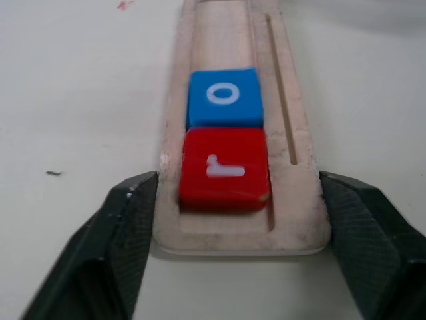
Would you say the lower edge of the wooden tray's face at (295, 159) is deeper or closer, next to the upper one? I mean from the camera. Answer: closer
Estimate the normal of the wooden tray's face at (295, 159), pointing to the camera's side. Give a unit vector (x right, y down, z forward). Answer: (-0.05, -0.52, -0.85)
